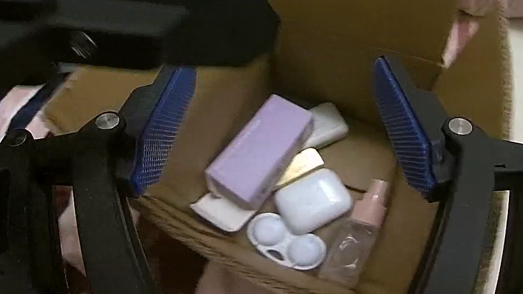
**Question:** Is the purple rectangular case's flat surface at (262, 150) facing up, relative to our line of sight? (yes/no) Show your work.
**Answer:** Normal (right, down, forward): [0.00, -0.34, -0.94]
Result: Yes.

